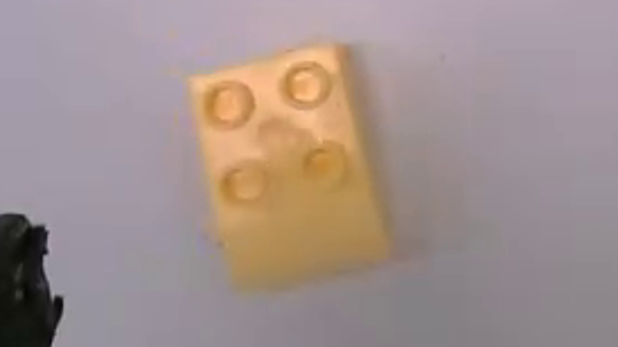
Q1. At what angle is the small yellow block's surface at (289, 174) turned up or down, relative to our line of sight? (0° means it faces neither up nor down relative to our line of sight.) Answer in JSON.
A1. {"direction": "down", "degrees": 9}

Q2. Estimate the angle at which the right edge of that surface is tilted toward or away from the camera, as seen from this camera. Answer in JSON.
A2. {"direction": "toward", "degrees": 9}

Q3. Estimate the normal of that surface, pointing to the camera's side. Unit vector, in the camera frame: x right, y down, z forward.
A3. x=-0.14, y=0.15, z=-0.98

